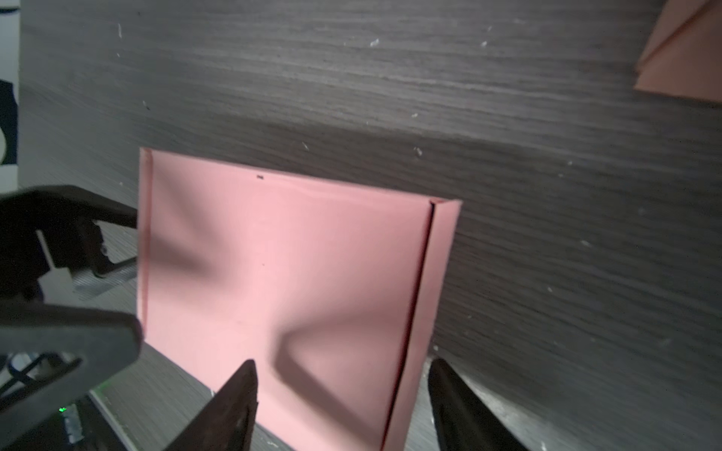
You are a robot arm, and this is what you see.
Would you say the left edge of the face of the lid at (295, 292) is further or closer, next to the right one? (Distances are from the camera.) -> further
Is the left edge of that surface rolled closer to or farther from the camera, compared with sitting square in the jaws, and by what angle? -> farther from the camera by 26 degrees
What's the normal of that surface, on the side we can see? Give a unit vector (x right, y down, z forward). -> [-0.38, 0.06, -0.92]
